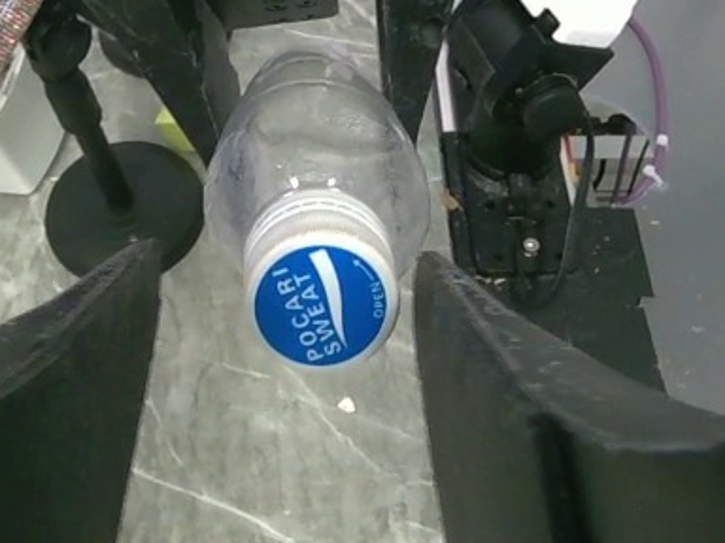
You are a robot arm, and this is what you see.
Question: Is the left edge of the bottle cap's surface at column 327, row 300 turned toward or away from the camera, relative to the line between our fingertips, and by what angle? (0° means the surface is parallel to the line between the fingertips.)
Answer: 1 degree toward.

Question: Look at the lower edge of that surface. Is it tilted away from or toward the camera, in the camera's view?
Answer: Away.

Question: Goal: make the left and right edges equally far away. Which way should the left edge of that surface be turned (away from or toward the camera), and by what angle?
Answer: Turn it 1 degree away from the camera.

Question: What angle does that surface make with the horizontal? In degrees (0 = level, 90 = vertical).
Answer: 52 degrees.

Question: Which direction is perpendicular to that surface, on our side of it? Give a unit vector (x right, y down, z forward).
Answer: [0.07, 0.43, -0.90]

